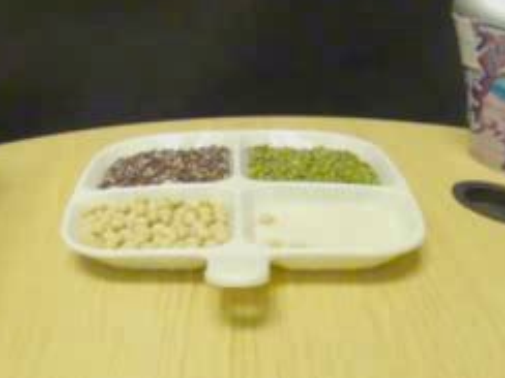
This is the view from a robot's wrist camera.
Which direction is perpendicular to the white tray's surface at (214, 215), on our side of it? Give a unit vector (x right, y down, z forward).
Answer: (-0.07, -0.91, -0.42)
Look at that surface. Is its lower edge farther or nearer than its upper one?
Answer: Nearer.
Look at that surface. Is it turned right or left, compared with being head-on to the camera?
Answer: Left.
